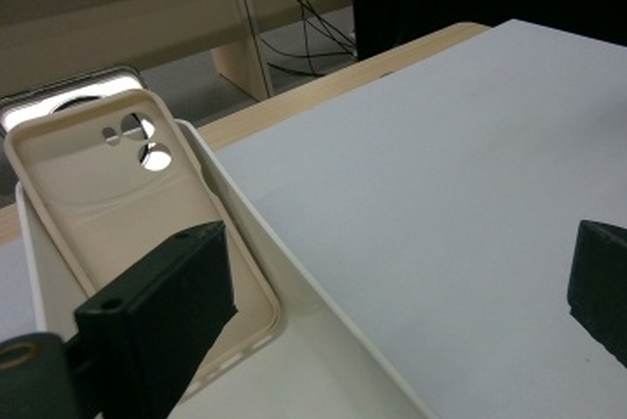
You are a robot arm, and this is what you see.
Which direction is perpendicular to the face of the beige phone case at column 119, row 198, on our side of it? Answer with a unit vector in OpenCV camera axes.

x=0.21, y=-0.19, z=-0.96

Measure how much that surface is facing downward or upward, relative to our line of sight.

13° up

